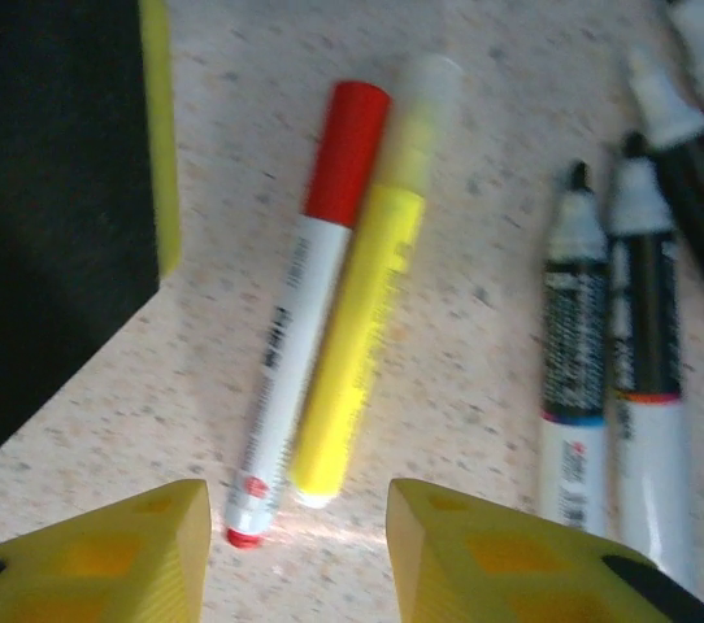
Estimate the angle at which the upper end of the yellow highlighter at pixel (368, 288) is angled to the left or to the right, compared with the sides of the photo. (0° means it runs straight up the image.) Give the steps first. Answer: Ends: upper (434, 54); lower (307, 506)
Result: 16° to the right
